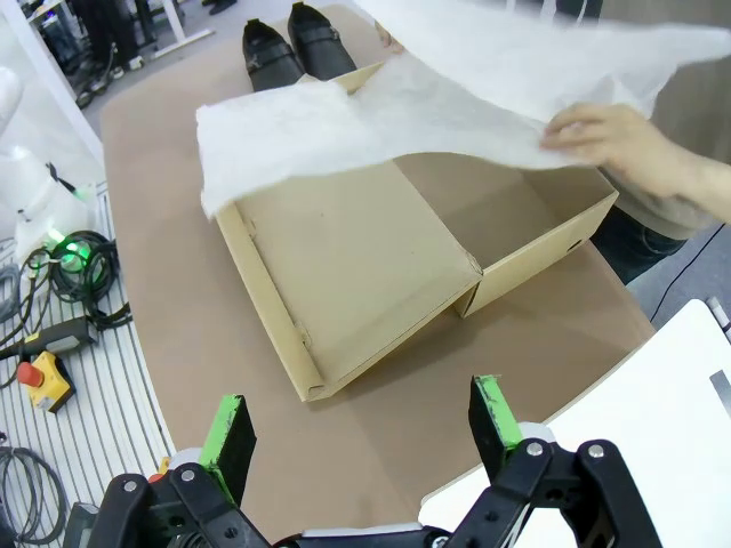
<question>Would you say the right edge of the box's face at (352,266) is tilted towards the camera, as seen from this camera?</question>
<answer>Yep</answer>
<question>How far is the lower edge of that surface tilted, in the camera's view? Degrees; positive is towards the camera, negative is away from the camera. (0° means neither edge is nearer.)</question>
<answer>8</answer>
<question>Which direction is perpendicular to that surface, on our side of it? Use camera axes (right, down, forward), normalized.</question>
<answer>(-0.55, -0.10, -0.83)</answer>
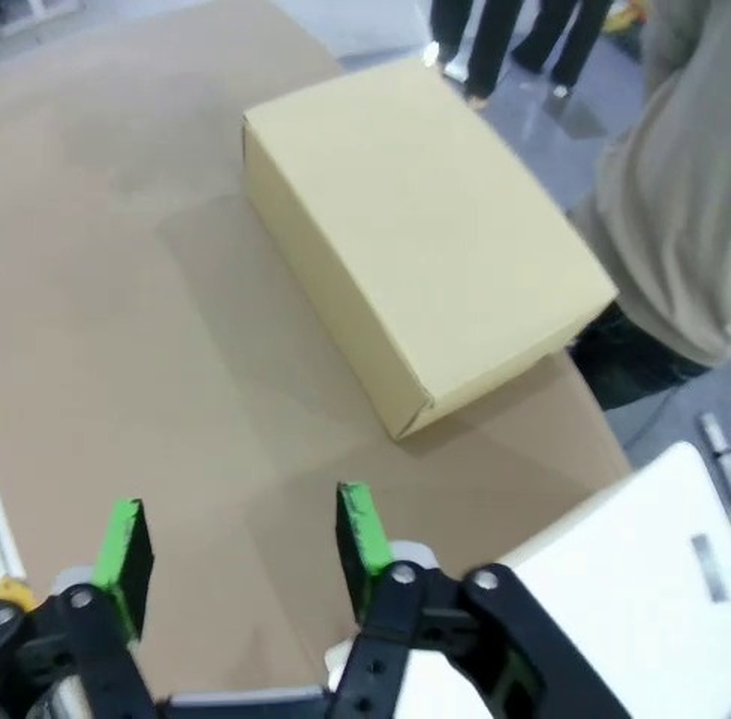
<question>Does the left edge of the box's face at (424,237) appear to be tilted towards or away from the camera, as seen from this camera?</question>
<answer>Towards</answer>
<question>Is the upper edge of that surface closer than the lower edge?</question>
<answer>Nope</answer>
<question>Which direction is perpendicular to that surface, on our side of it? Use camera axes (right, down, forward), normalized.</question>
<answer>(0.13, -0.38, -0.92)</answer>
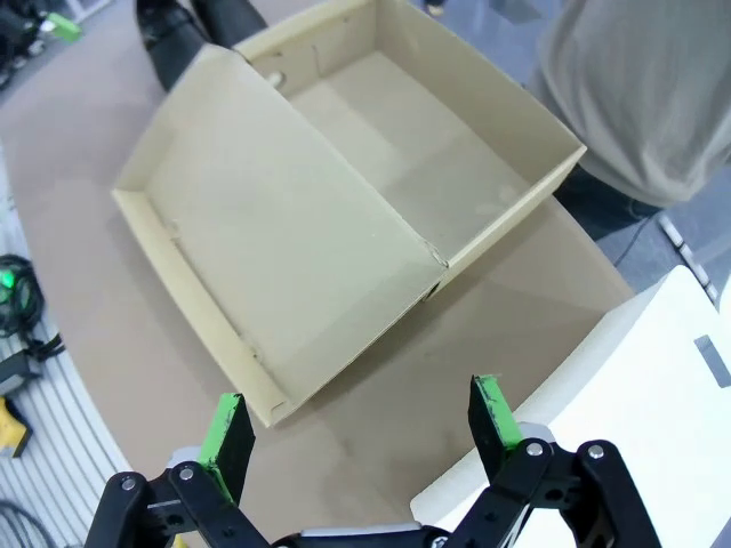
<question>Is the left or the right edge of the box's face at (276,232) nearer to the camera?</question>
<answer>Right</answer>
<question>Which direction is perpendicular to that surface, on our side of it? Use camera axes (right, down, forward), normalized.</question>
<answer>(-0.41, 0.10, -0.91)</answer>
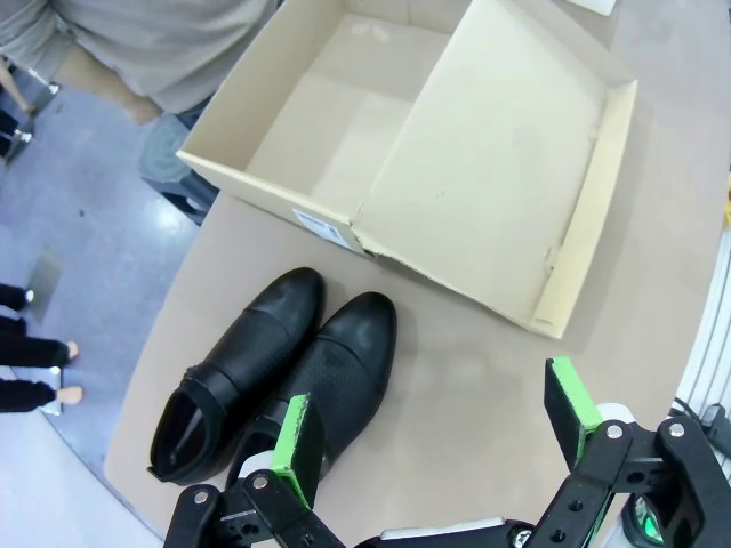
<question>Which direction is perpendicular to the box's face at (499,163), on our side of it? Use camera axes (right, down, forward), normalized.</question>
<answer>(0.33, 0.06, -0.94)</answer>
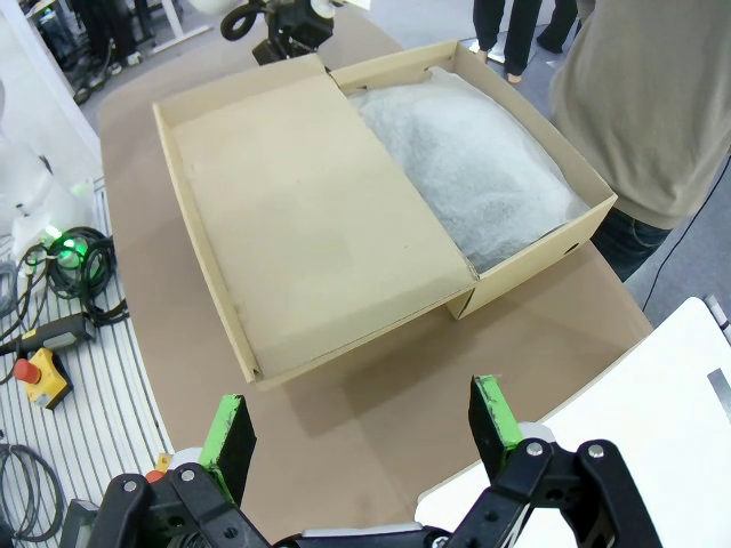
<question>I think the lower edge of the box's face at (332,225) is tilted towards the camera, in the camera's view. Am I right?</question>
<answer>Yep</answer>
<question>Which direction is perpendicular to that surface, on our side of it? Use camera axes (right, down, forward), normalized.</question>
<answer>(0.07, -0.44, -0.90)</answer>
